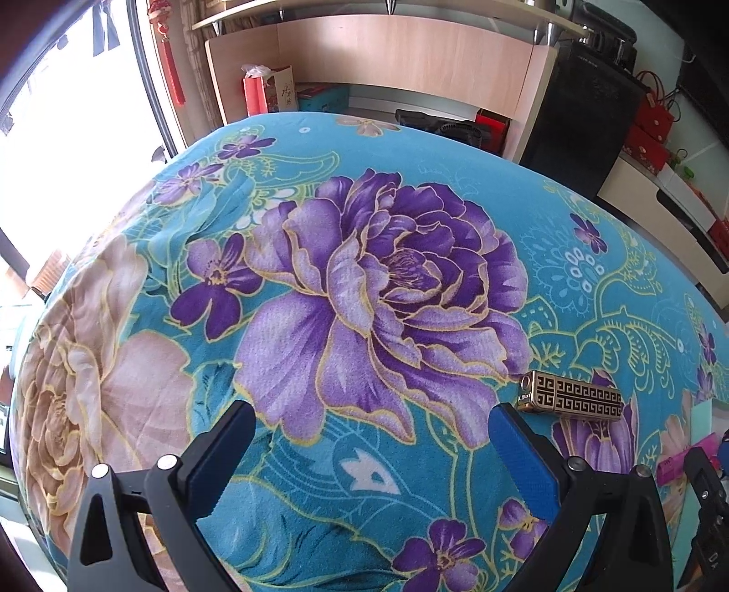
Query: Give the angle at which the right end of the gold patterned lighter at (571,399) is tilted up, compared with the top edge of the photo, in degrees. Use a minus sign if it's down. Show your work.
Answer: Ends: right (623,408); left (518,388)
Result: -10
